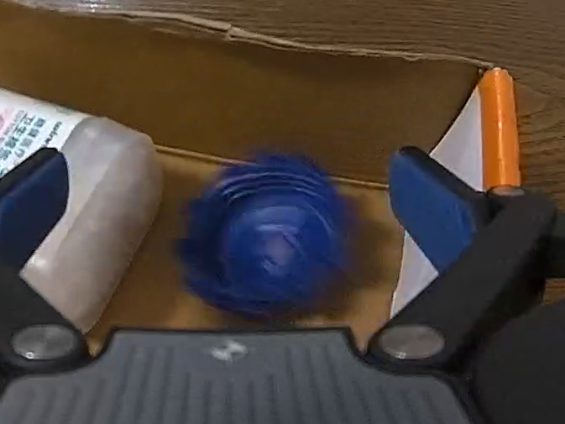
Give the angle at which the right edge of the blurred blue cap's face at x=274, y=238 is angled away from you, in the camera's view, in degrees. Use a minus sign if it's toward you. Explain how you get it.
Normal (right, down, forward): x=-0.12, y=-0.32, z=-0.94
Result: -8
